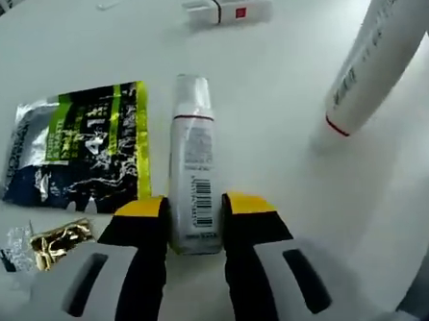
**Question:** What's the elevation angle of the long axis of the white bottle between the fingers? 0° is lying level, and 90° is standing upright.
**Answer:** 7 degrees

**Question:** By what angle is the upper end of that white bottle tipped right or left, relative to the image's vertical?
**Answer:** left by 1 degree

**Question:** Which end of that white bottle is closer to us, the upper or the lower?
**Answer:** the lower end

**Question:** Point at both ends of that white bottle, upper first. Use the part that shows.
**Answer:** [191, 75] and [194, 254]

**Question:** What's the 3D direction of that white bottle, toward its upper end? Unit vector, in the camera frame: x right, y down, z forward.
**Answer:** (-0.08, -0.88, 0.47)

